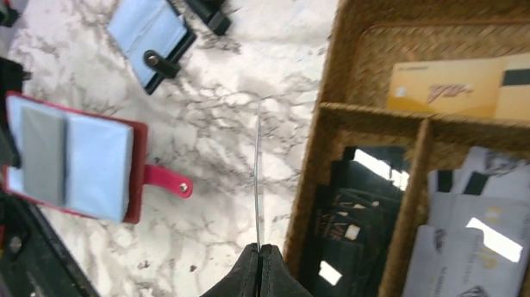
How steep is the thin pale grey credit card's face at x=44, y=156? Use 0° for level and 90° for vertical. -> 22 deg
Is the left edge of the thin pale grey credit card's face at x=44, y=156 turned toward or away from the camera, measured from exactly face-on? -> away from the camera
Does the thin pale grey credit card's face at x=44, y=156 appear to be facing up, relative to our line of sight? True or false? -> false
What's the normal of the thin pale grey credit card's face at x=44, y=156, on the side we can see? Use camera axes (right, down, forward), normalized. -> x=-0.40, y=0.07, z=-0.91
